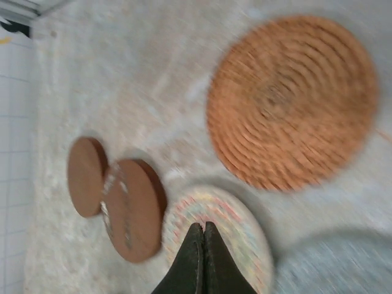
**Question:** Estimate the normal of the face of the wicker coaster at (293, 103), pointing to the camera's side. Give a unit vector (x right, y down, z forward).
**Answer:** (-0.66, 0.02, -0.75)

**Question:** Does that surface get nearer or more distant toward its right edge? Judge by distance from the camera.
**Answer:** nearer

